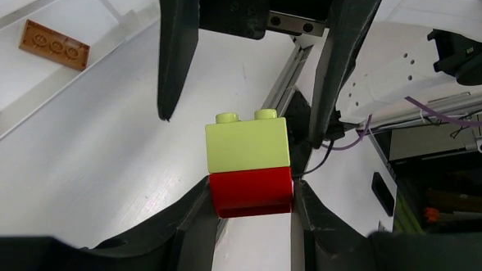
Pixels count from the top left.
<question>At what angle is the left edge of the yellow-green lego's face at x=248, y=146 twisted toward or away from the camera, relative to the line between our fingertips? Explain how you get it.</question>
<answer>Normal (right, down, forward): [-0.13, -0.08, -0.99]
Line between the fingertips: [1.00, 0.01, -0.07]
Result: 4 degrees away from the camera.</answer>
